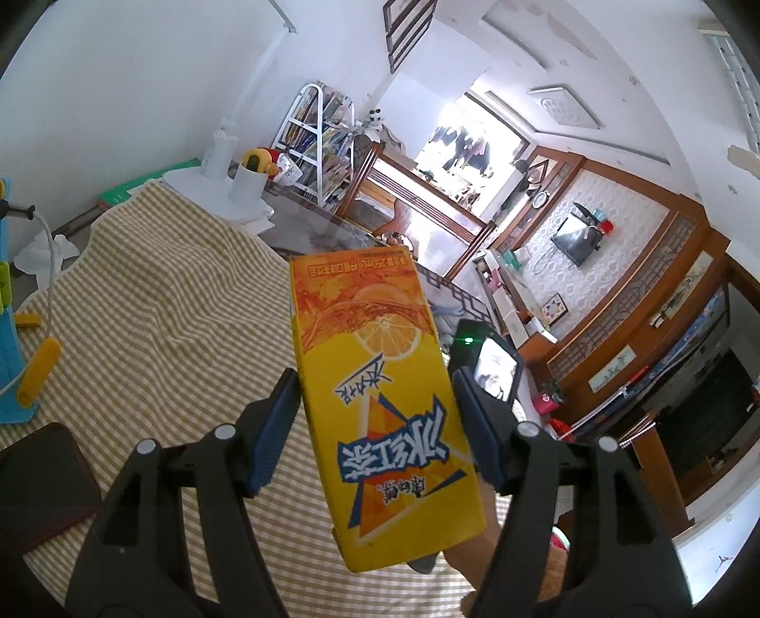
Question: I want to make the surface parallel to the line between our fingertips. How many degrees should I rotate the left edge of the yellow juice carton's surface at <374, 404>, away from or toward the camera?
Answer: Turn it away from the camera by 1°.

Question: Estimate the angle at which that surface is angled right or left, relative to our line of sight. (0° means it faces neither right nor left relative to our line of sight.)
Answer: Right by 1°.

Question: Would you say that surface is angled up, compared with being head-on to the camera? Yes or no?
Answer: Yes.

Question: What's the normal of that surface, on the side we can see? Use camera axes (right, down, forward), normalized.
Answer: [0.04, -0.46, -0.89]

